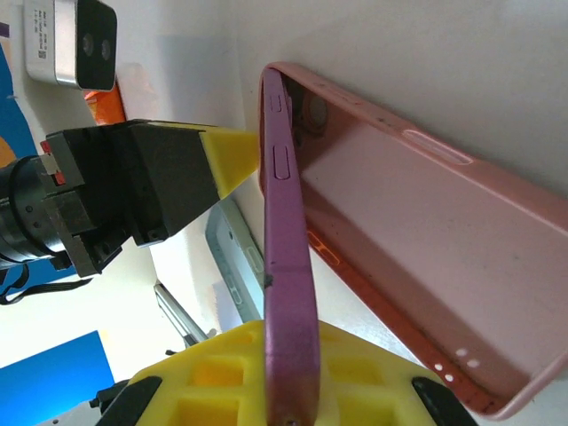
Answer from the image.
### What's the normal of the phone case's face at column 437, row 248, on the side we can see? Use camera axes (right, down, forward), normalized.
[-0.83, 0.19, -0.52]

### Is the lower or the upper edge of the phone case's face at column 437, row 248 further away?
The lower edge

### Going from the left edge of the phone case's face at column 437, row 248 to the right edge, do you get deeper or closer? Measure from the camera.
Closer

